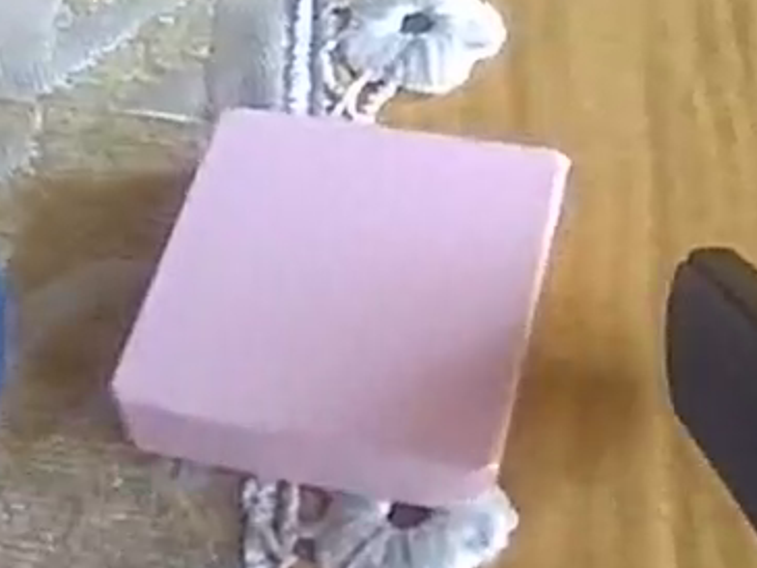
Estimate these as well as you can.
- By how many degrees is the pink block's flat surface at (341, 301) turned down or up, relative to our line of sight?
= 32 deg up
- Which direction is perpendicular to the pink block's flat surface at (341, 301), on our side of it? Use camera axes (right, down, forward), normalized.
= (-0.09, -0.54, -0.84)
